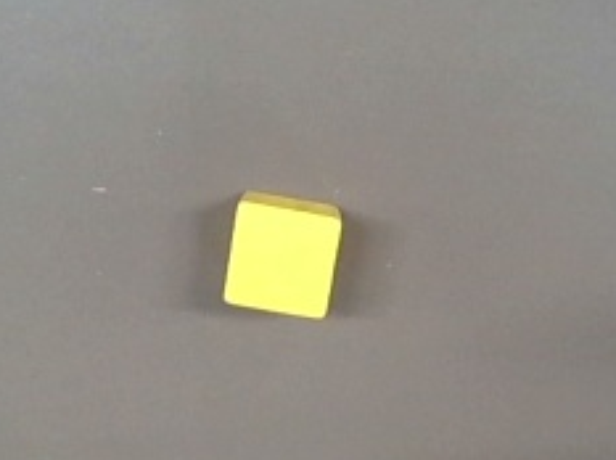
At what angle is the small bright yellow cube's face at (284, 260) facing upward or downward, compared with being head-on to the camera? Down by 10°.
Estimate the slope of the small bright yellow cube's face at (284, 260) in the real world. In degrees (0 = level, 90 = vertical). 5°.
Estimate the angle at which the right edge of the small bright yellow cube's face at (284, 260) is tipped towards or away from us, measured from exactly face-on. Towards by 7°.
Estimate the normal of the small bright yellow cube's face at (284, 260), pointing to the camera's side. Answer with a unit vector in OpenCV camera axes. (-0.09, 0.15, -0.98)
